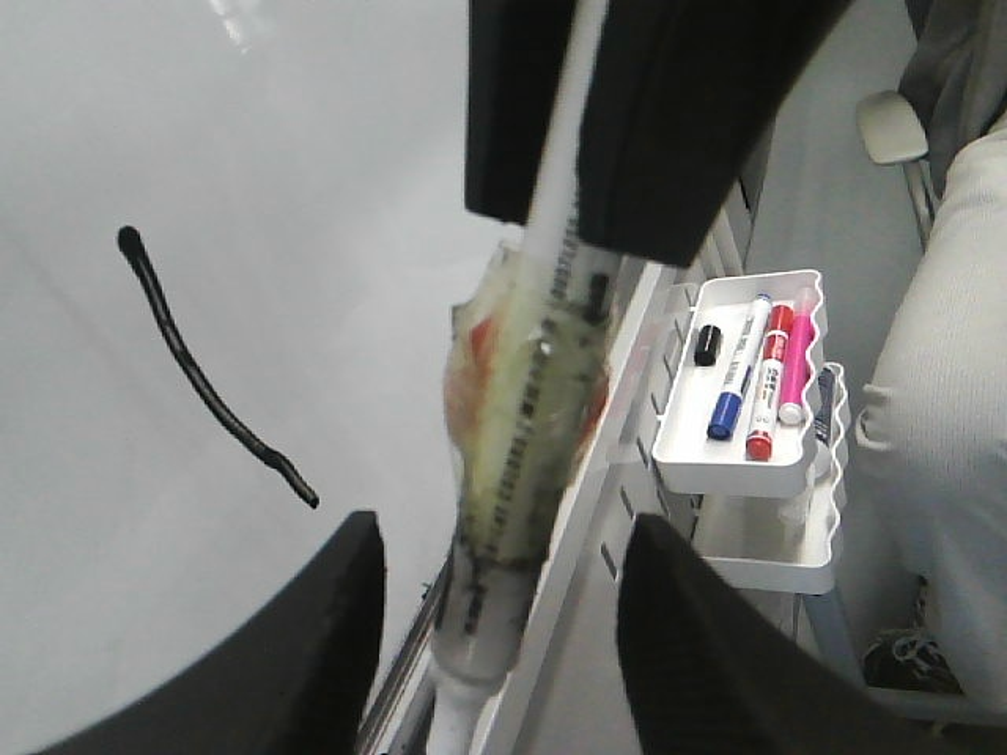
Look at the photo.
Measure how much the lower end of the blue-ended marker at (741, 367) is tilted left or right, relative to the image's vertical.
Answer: 17 degrees left
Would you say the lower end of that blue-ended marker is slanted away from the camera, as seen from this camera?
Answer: nope
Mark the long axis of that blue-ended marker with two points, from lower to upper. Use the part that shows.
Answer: (718, 440) and (764, 294)
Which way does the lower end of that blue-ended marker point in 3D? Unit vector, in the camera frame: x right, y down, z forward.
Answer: x=-0.40, y=0.65, z=-0.65
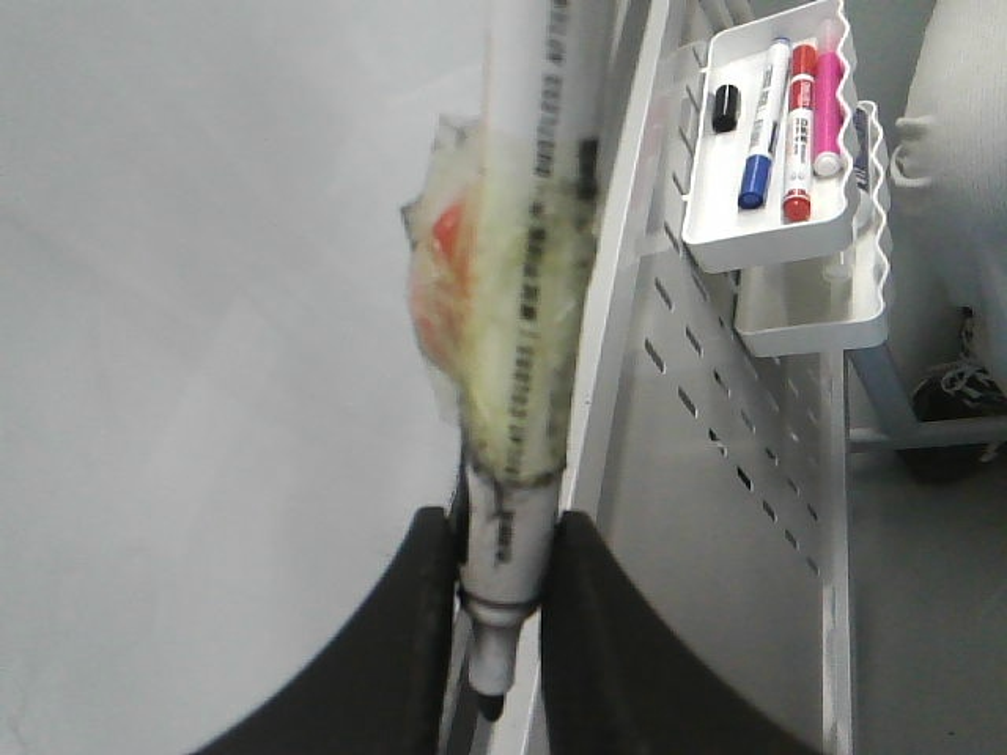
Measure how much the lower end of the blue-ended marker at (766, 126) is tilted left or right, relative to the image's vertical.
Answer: 11 degrees left
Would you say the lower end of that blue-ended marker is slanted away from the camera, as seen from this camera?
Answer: nope
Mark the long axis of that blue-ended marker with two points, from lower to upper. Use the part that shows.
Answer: (750, 209) and (782, 38)
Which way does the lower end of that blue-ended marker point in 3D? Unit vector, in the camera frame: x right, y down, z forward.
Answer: x=-0.29, y=0.84, z=-0.45
